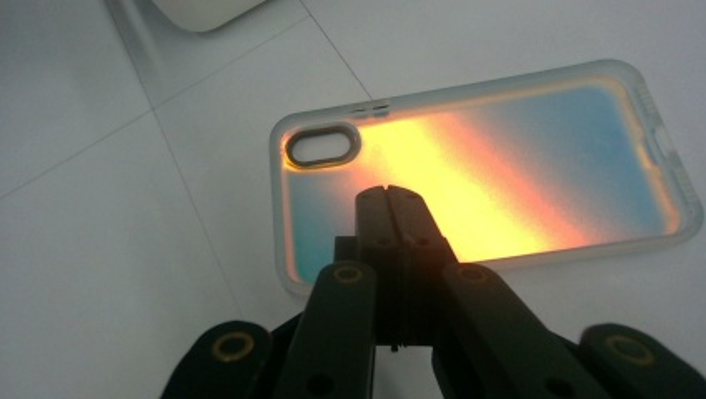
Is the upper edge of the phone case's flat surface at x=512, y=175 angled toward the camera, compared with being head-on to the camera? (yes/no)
no
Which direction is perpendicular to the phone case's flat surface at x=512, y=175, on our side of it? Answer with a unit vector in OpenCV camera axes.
(-0.16, -0.29, -0.95)
